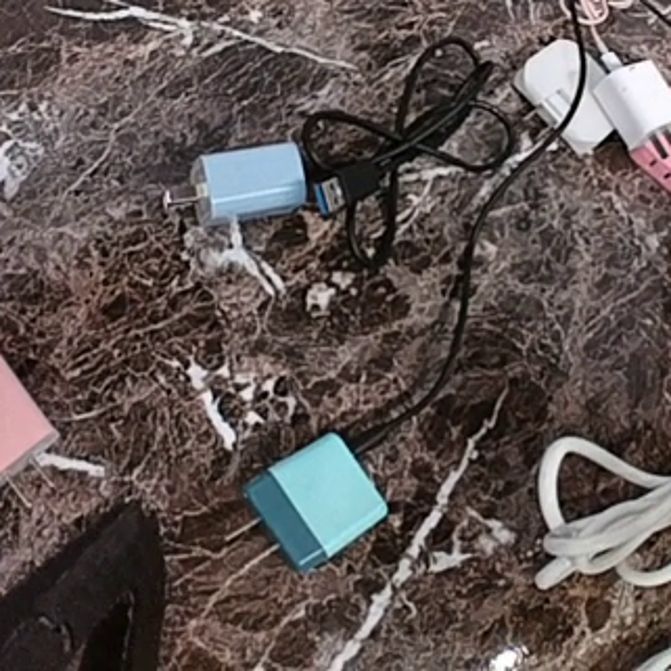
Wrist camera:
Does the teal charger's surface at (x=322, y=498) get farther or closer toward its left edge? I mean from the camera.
closer
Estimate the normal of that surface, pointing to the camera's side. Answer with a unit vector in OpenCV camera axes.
[0.29, -0.30, -0.91]
